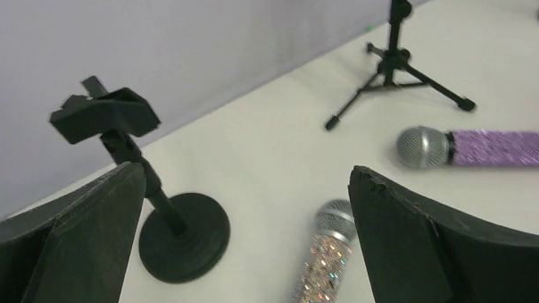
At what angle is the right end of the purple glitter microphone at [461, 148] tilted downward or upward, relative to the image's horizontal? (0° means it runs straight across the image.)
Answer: 1 degree down
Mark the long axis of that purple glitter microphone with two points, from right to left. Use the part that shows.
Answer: [538, 149] and [396, 147]
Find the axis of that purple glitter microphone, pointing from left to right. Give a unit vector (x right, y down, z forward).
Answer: (0.99, 0.02, -0.10)
